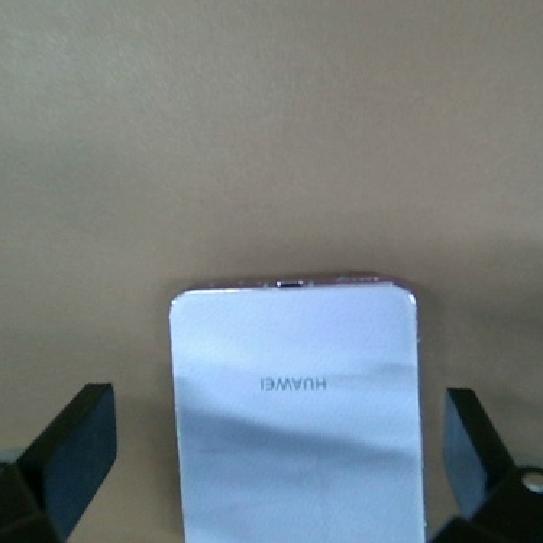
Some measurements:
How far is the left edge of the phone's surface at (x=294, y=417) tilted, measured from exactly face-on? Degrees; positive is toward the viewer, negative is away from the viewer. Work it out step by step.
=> Normal (right, down, forward): x=-0.11, y=0.17, z=-0.98
Result: -4
